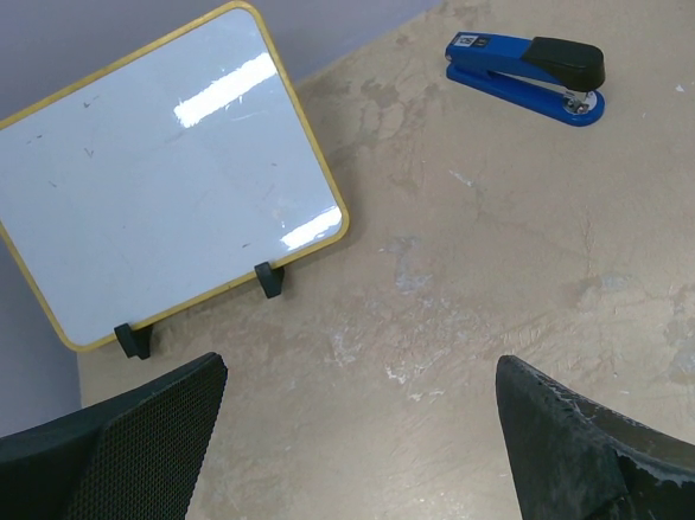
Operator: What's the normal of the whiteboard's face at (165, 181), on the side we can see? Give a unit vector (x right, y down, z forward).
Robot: (-0.13, 0.11, -0.99)
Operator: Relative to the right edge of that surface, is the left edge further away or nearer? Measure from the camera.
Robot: Further away.
